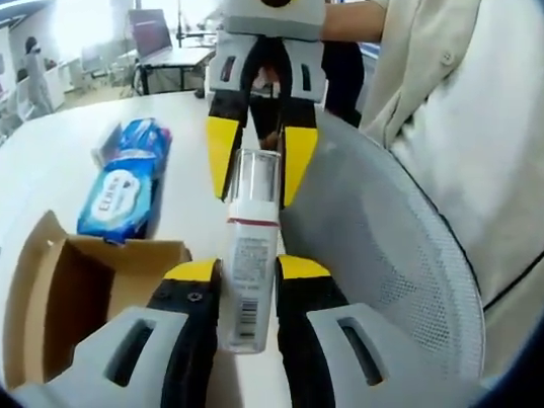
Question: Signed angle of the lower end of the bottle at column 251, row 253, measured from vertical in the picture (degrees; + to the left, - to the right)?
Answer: 5

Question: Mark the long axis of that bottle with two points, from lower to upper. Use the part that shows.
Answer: column 242, row 354 and column 258, row 150

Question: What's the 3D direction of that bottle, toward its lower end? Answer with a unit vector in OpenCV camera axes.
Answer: x=-0.05, y=0.99, z=-0.16

